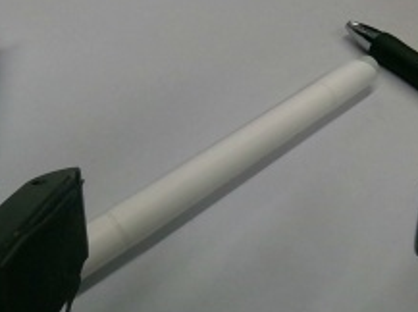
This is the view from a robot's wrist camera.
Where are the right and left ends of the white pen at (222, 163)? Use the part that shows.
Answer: (375, 63) and (72, 260)
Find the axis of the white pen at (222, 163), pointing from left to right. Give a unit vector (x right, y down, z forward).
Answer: (0.78, -0.49, 0.40)
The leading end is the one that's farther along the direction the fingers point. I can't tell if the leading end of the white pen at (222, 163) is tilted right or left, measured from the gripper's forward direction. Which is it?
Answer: Right
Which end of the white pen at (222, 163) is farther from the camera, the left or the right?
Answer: Right
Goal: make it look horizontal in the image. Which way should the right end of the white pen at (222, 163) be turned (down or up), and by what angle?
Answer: Turn it down by 33 degrees
